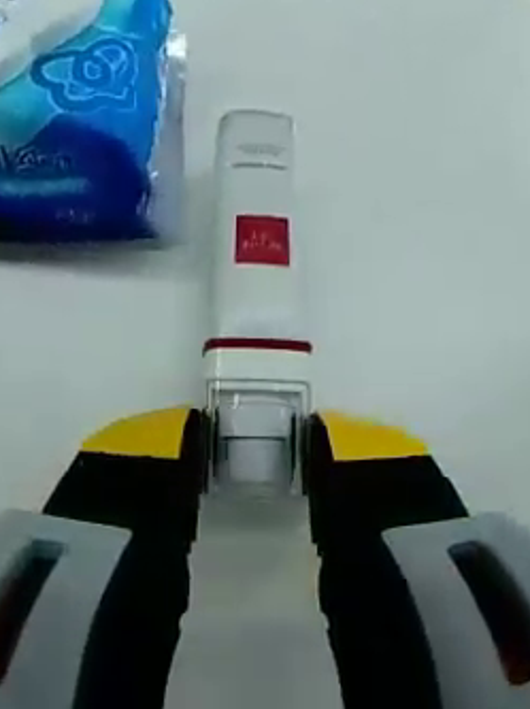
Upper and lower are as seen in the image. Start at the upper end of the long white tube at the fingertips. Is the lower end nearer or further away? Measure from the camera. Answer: nearer
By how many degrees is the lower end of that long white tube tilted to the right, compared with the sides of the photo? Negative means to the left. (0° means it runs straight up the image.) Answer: 0
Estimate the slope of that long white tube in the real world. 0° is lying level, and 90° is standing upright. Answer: 1 deg
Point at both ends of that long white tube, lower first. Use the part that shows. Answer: (256, 491) and (255, 111)
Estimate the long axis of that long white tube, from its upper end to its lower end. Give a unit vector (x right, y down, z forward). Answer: (0.01, 0.97, -0.24)
